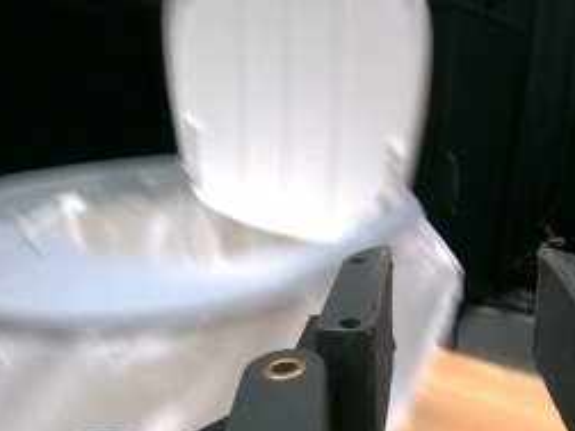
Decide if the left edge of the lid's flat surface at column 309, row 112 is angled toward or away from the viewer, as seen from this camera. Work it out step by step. Normal (right, down, forward): [-0.65, 0.19, -0.73]
Result: Away
